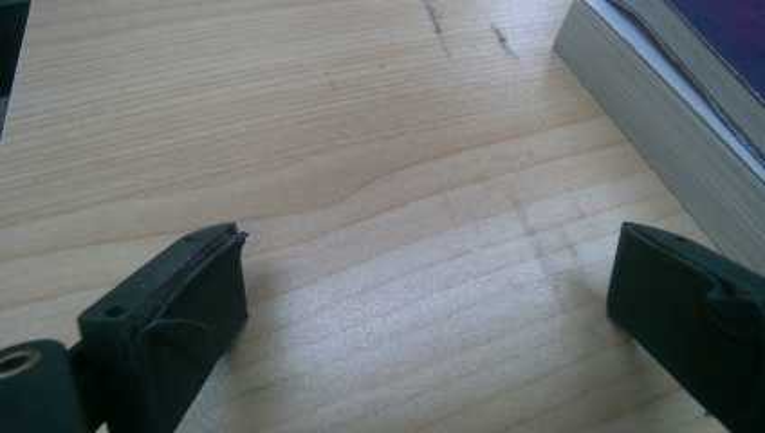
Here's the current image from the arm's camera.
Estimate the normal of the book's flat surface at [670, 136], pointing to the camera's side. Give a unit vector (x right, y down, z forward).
(-0.94, 0.30, -0.19)
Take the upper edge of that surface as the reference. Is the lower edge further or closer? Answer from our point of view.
Further
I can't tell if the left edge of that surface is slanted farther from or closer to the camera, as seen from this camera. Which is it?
Farther from the camera
